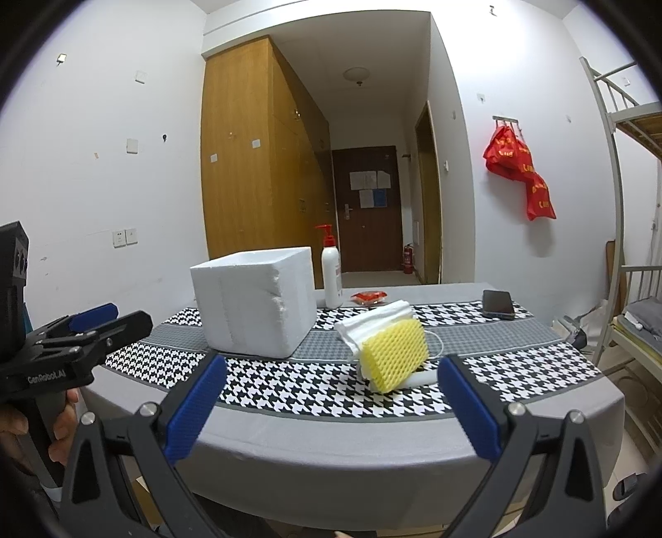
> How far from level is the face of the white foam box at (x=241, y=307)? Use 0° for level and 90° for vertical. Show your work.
Normal (right, down, forward): (-0.22, 0.21, -0.95)
Up: (-0.08, -0.97, -0.21)
Result: 89°
